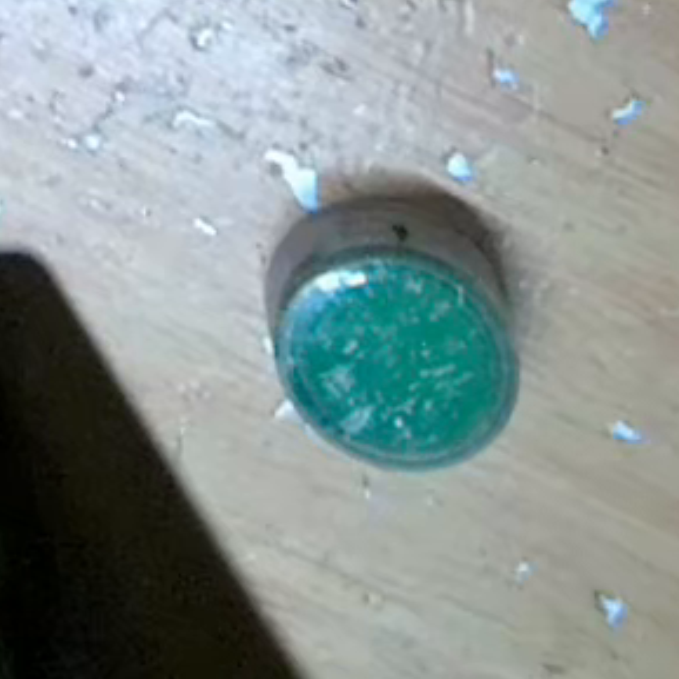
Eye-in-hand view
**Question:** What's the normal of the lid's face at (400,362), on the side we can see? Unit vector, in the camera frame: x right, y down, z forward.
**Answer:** [0.07, 0.58, -0.81]

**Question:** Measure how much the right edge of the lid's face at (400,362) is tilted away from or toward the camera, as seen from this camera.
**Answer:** Away from the camera by 7 deg.

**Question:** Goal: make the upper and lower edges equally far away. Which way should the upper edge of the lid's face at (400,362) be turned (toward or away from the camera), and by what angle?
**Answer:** Turn it away from the camera by 36 deg.

